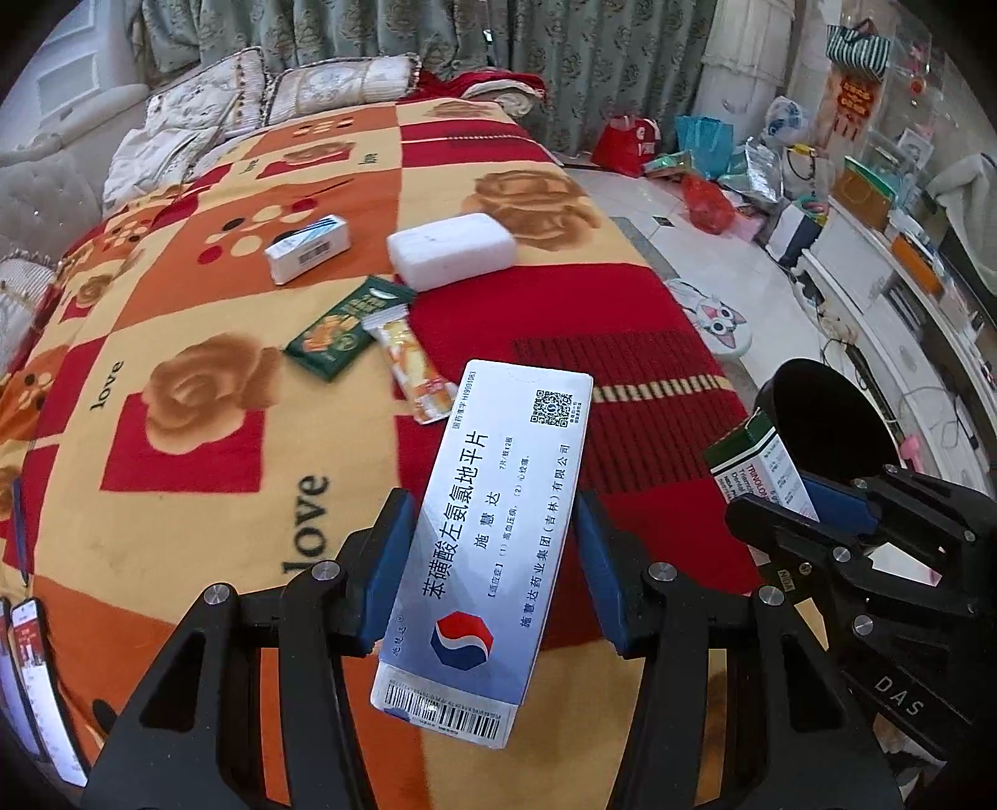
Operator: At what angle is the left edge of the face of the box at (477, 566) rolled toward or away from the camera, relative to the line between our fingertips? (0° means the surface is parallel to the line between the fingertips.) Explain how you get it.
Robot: Normal (right, down, forward): x=-0.13, y=-0.46, z=-0.88
Line between the fingertips: x=1.00, y=0.01, z=0.03
Result: away by 9 degrees
